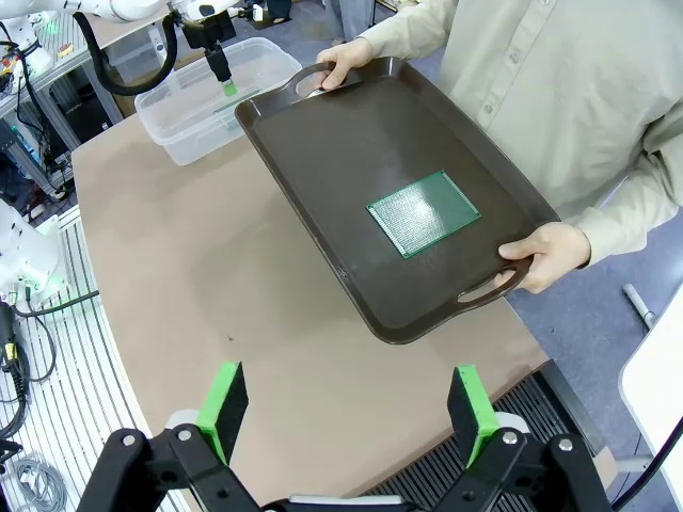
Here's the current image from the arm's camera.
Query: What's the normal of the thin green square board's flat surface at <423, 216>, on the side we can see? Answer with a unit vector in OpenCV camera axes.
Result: [0.04, -0.47, -0.88]
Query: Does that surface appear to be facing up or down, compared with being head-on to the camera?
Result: Up
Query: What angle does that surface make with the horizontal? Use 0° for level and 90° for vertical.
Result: 3°
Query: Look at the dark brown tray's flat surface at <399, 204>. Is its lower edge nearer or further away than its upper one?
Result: Nearer
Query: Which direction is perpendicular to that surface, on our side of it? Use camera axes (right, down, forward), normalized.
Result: [0.04, -0.47, -0.88]
